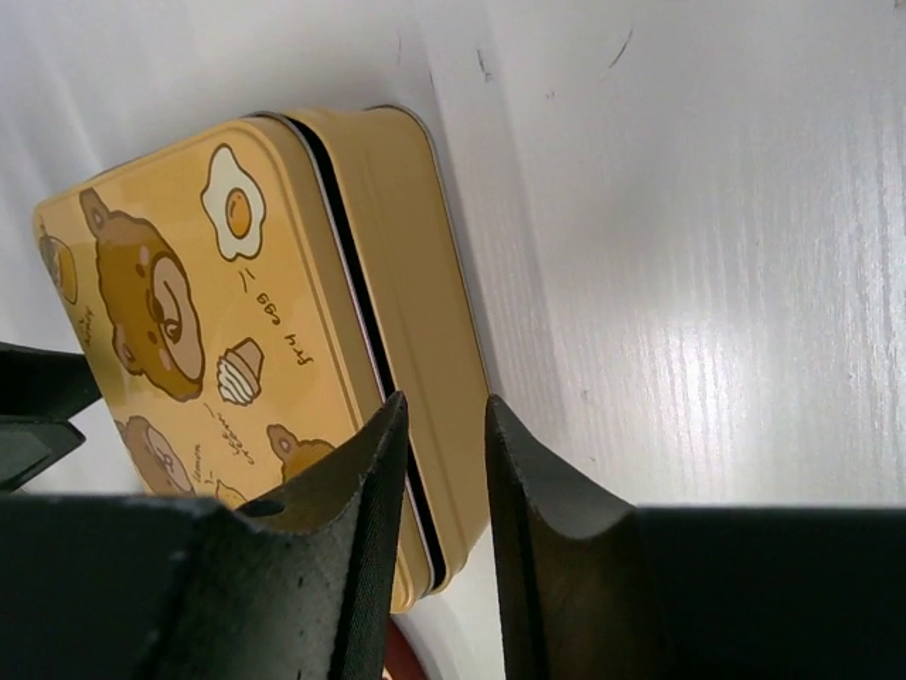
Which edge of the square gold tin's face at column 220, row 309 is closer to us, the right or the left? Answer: Right
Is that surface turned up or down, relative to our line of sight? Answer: Down
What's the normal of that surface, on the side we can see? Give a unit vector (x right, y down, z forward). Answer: x=-0.52, y=0.35, z=-0.78
